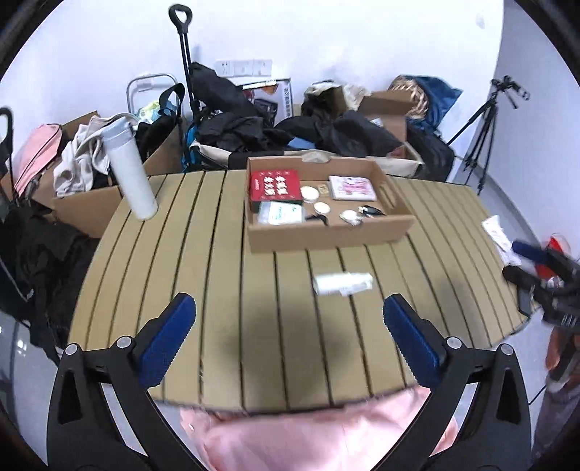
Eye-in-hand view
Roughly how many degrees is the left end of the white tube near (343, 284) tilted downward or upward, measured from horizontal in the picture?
downward by 4°
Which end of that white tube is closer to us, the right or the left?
the left end
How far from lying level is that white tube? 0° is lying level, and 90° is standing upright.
3°
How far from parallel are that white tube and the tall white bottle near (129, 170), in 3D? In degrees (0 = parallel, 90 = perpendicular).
87°
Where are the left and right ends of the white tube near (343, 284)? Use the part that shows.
(313, 286) and (373, 281)
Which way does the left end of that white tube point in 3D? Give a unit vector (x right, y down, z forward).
x=-0.99, y=0.00, z=-0.16
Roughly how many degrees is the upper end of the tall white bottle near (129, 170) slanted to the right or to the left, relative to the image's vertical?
to the left by 20°
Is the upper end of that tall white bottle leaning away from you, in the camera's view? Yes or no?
no
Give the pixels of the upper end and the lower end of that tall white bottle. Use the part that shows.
(113, 121) and (149, 219)
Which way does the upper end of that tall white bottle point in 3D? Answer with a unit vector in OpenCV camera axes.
x=0.08, y=-0.65, z=-0.76
